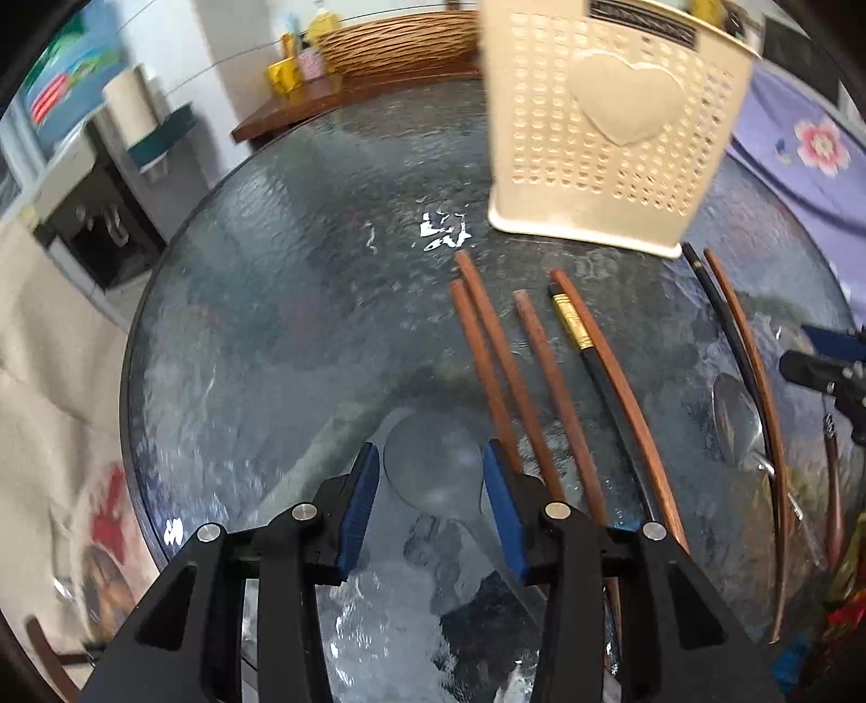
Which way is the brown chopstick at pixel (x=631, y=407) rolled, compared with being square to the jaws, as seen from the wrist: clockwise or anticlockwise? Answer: Anticlockwise.
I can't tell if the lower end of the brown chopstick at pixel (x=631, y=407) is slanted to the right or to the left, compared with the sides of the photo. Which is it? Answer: To the right.
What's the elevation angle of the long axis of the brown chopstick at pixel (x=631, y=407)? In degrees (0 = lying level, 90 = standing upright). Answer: 0 degrees.
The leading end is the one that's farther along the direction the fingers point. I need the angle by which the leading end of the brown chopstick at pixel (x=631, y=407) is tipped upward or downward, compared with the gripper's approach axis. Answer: Upward by 44 degrees.
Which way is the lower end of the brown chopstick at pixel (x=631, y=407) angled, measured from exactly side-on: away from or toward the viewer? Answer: Toward the viewer.
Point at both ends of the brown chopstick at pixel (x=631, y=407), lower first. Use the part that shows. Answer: (x=682, y=554) and (x=556, y=268)
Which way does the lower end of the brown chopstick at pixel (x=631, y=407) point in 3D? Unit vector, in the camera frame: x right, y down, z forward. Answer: [0.23, 0.82, -0.52]
